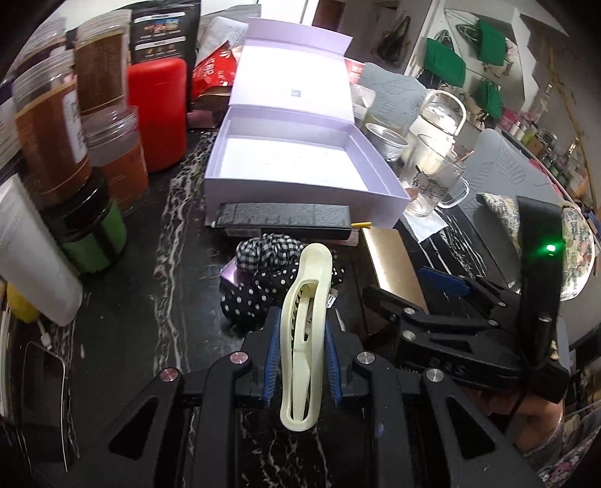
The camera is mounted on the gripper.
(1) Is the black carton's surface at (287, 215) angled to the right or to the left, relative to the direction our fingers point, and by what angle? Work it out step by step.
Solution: Normal (right, down, forward): (-0.04, -0.37, -0.93)
Fingers: (-0.02, -0.22, 0.97)
Result: to the left by 4 degrees
